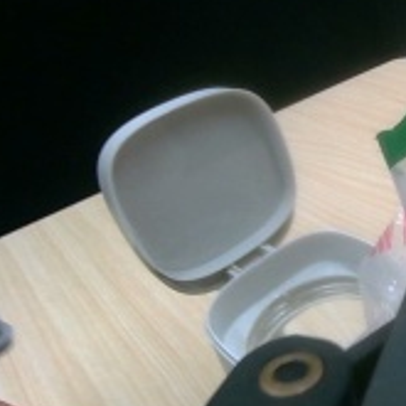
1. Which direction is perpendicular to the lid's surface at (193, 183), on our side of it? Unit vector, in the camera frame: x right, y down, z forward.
(0.49, 0.29, -0.82)
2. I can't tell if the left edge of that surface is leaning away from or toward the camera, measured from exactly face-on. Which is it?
Toward
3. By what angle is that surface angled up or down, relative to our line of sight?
Down by 18 degrees
